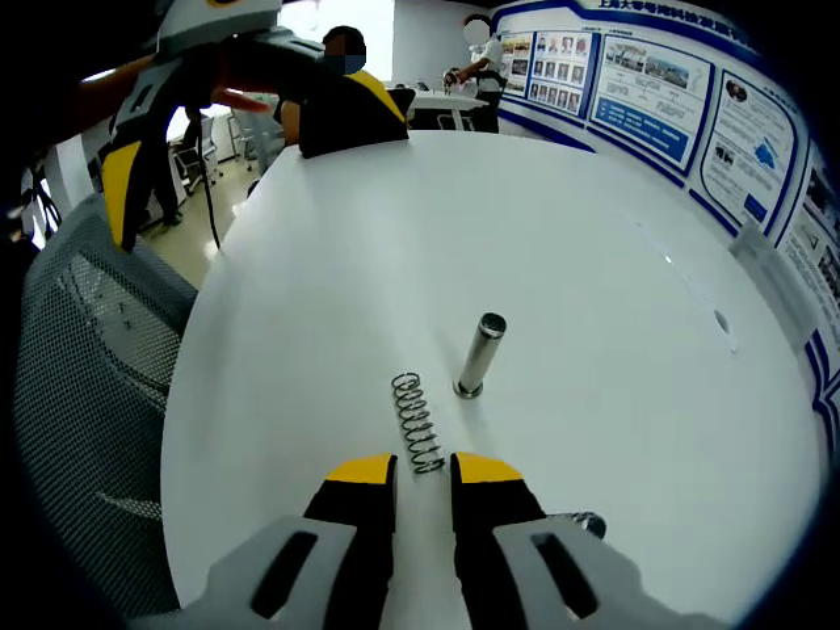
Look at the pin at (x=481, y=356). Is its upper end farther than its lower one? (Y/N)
N

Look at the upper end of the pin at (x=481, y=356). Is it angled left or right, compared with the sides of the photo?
Right

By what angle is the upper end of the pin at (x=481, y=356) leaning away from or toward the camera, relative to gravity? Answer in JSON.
{"direction": "away", "degrees": 1}

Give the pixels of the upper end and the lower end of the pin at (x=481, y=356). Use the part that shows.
(x=497, y=313) and (x=463, y=398)

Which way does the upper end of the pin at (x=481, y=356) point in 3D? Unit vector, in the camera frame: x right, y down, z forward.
x=0.04, y=-0.66, z=-0.75

